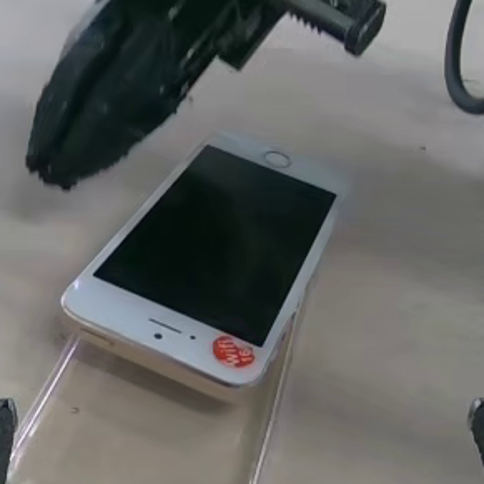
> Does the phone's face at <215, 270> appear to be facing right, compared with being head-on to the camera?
yes
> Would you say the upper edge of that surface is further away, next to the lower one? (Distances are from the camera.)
yes
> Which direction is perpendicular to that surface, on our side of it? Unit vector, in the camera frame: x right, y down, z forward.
(0.24, -0.80, -0.56)
